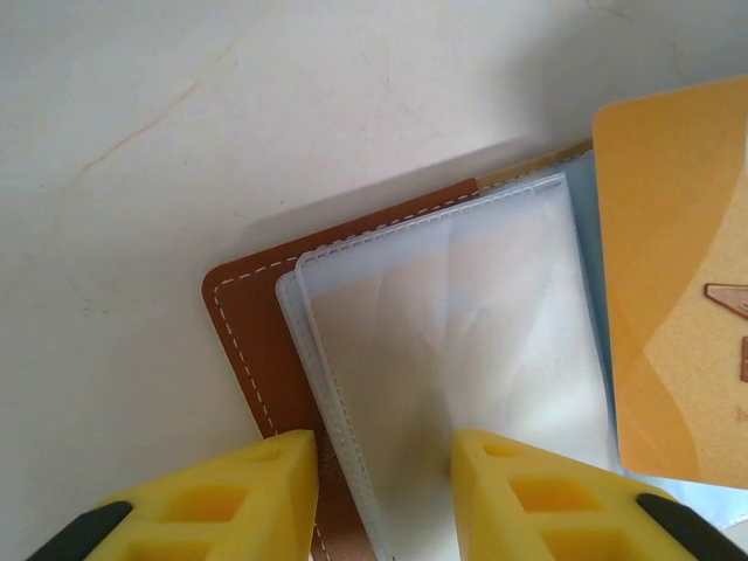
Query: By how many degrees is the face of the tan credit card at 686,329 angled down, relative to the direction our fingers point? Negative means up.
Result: -7
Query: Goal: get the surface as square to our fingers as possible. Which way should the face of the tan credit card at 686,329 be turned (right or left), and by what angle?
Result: Turn it 13° right
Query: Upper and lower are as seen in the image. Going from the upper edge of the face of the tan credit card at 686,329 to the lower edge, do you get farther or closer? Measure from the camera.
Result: Farther
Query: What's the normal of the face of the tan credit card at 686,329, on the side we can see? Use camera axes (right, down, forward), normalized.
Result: x=-0.23, y=0.32, z=-0.92
